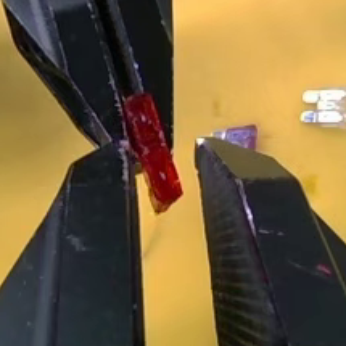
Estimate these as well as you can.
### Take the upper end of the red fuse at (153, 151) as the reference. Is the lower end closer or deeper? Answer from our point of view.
Closer.

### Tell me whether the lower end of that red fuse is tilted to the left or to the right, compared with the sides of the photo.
Right.

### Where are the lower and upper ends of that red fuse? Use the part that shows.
(171, 209) and (134, 93)

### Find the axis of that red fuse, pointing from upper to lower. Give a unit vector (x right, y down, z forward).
(0.29, 0.88, -0.37)

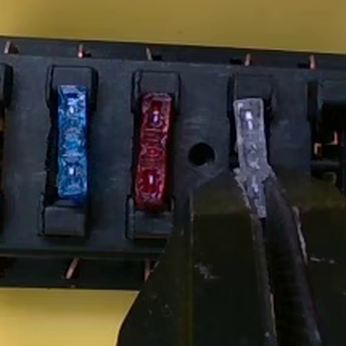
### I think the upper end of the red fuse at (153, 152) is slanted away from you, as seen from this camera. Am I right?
Yes.

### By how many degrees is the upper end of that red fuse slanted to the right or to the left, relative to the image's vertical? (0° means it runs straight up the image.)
Right by 5°.

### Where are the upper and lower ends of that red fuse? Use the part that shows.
(158, 93) and (147, 211)

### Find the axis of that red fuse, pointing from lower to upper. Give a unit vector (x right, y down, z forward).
(0.08, -0.98, 0.15)

